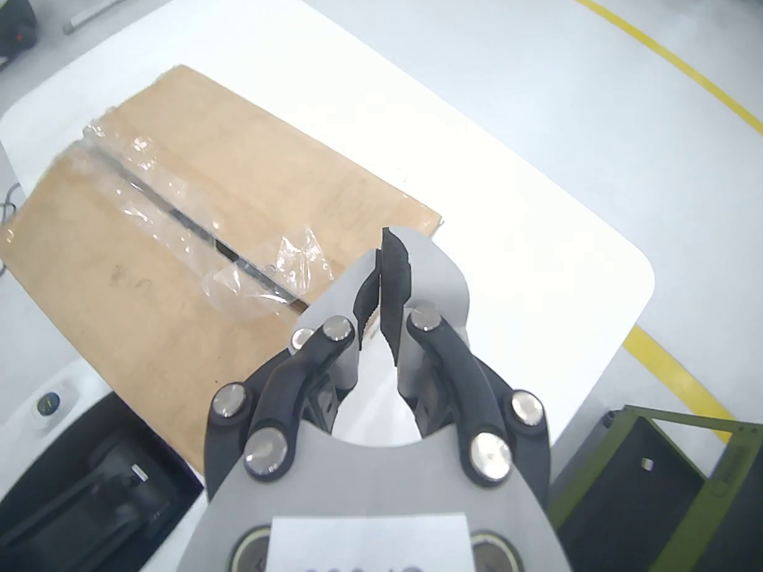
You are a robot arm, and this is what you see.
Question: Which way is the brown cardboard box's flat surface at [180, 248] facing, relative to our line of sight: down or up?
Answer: Up

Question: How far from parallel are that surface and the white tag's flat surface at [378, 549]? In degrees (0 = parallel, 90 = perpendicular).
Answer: 36°

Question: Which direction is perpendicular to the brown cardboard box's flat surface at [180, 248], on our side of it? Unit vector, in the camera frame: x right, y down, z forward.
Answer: [0.00, -0.22, -0.98]

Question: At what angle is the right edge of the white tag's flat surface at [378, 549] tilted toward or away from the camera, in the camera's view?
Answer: 0°

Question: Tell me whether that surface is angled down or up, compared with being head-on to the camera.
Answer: Up

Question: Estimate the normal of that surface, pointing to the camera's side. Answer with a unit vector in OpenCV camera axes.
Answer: [0.00, -0.75, -0.66]

